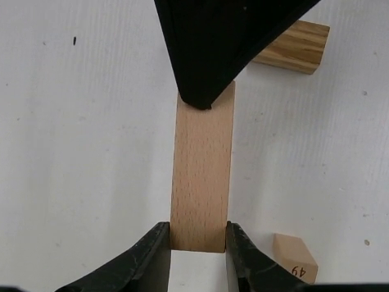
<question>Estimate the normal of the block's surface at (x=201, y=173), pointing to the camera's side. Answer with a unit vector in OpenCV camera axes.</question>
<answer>(-0.17, -0.03, -0.99)</answer>
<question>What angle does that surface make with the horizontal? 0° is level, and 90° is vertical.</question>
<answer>0 degrees.</answer>
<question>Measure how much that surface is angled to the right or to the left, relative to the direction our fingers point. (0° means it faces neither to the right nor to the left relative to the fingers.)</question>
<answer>To the left by 10 degrees.</answer>
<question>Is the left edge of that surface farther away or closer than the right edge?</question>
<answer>Farther away.</answer>
